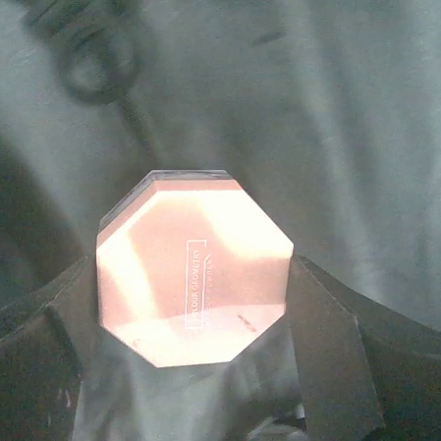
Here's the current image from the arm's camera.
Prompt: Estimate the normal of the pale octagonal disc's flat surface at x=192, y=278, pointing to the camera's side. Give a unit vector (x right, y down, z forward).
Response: [0.17, 0.32, -0.93]

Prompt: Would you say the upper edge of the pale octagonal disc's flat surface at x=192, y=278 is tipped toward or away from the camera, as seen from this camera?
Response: toward

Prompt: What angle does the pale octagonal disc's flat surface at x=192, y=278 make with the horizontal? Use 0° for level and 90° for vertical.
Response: 3 degrees

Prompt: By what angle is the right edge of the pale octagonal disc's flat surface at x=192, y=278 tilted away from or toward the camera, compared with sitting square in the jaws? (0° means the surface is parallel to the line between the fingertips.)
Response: 6 degrees away

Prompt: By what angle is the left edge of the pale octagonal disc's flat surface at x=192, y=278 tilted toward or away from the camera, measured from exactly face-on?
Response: 7 degrees toward

